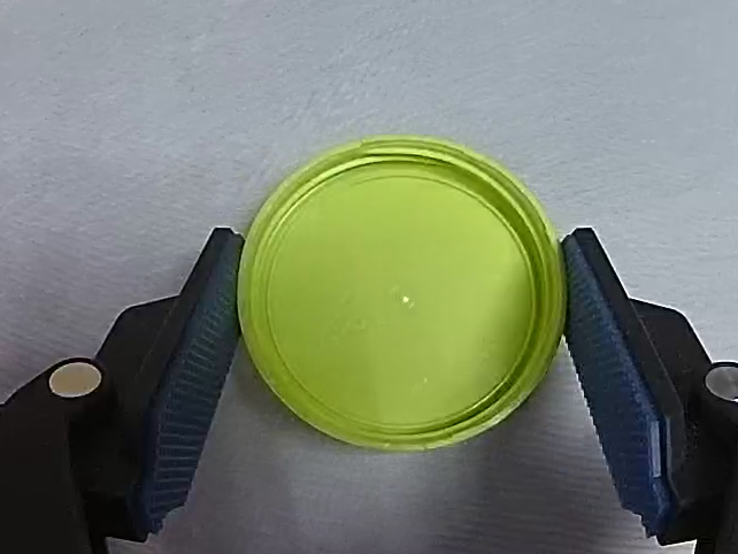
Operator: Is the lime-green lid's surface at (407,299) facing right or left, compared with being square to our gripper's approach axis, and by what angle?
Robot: Right by 3 degrees.
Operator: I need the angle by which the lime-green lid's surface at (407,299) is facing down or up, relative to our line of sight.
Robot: Up by 10 degrees.
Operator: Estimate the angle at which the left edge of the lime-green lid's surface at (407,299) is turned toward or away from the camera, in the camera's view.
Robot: Toward by 4 degrees.
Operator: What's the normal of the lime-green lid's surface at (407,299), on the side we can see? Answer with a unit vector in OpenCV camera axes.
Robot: x=0.01, y=-0.20, z=-0.98
